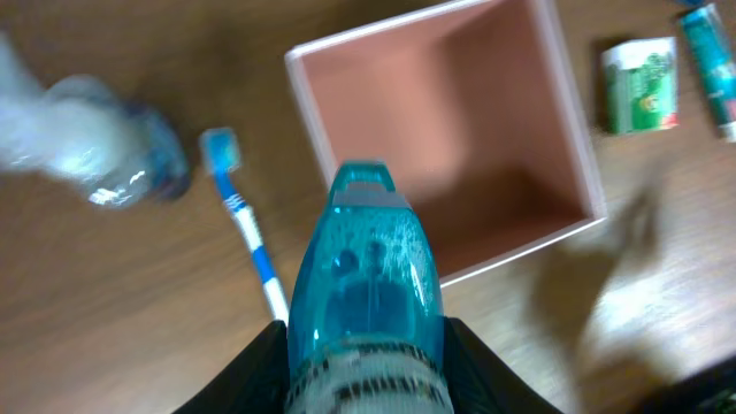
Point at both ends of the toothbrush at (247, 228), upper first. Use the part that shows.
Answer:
(206, 130) and (287, 323)
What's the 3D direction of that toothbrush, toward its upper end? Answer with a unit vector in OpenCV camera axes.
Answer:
(-0.34, -0.93, -0.14)
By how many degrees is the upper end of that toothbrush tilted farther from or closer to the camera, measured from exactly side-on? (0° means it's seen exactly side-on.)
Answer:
closer by 5 degrees
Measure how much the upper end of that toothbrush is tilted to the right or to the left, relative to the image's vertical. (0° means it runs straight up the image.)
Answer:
left by 23 degrees
